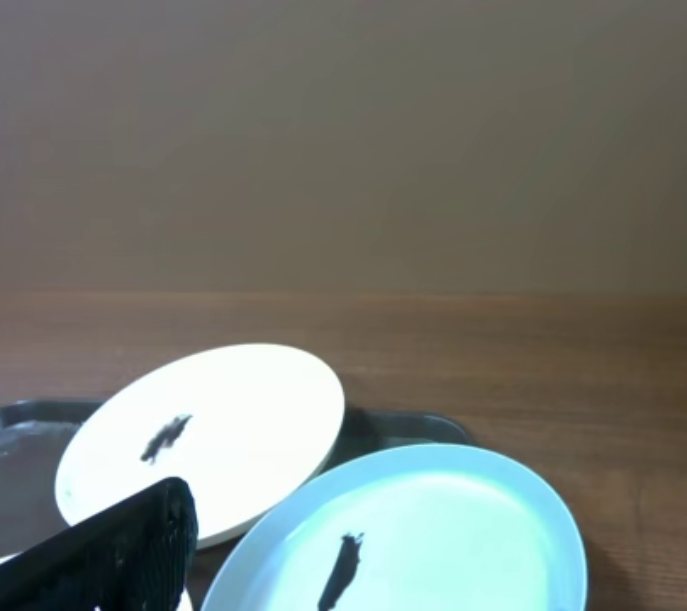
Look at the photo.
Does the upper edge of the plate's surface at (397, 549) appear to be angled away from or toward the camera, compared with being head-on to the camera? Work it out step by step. Normal (right, down, forward): x=-0.21, y=-0.87, z=-0.44
Result: Away.
